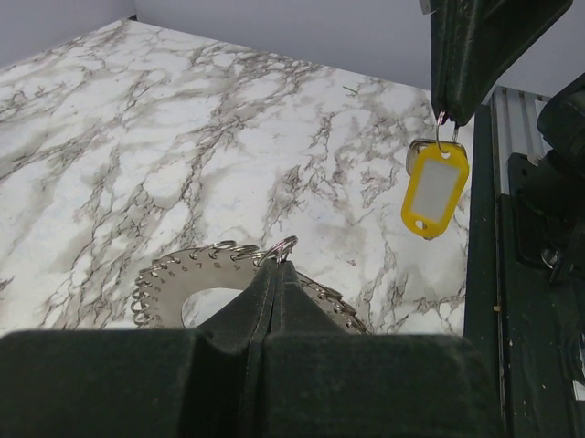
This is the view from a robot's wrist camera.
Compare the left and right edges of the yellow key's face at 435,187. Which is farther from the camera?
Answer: the left edge
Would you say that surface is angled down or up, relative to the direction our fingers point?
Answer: up
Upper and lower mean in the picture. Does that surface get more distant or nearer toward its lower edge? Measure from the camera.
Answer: more distant
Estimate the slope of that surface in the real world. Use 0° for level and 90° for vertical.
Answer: 80 degrees
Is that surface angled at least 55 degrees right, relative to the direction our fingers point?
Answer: nope
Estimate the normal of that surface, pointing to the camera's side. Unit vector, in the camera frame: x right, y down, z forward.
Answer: [-0.62, 0.40, -0.68]
